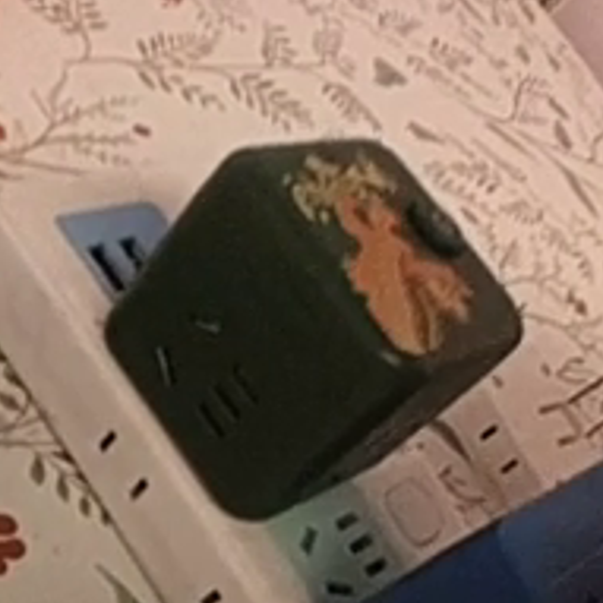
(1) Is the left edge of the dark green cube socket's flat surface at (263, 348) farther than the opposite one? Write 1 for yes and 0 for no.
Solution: 1
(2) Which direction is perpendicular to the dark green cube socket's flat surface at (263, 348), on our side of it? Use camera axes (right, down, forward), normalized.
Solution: [-0.57, 0.15, -0.80]
